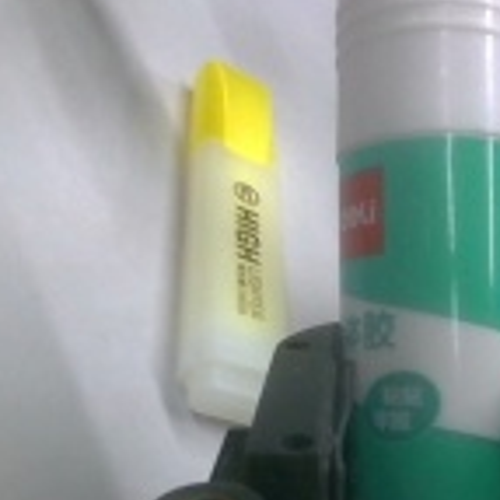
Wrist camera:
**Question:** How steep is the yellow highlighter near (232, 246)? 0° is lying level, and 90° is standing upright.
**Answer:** 0 degrees

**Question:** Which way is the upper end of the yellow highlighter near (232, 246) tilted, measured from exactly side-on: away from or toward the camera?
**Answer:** away from the camera

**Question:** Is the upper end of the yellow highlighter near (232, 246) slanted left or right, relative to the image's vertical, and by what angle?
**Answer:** right by 1 degree

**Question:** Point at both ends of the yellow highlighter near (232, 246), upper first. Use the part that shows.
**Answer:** (235, 62) and (229, 421)

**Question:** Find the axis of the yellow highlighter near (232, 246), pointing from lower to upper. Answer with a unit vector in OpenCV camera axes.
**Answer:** [0.00, -0.70, 0.71]

